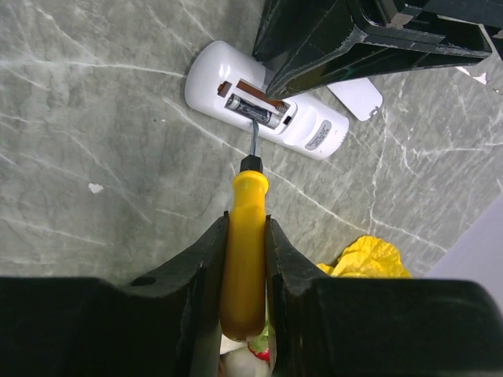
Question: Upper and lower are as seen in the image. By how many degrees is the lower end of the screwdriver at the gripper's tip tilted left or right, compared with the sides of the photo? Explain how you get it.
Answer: Ends: lower (238, 340); upper (254, 120)
Result: 4° left

